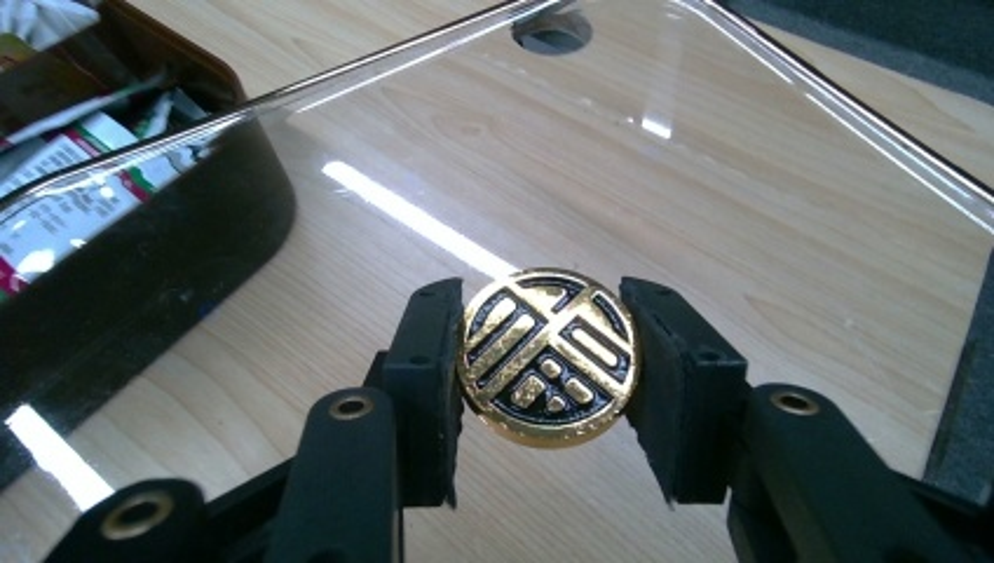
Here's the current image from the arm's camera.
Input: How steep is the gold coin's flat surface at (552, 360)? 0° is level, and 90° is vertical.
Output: 6°
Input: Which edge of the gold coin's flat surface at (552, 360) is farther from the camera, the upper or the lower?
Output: upper
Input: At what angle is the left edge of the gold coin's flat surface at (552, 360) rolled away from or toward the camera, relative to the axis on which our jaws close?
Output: away by 6°
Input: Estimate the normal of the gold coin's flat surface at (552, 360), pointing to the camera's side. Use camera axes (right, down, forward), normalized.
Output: (-0.09, -0.45, -0.89)
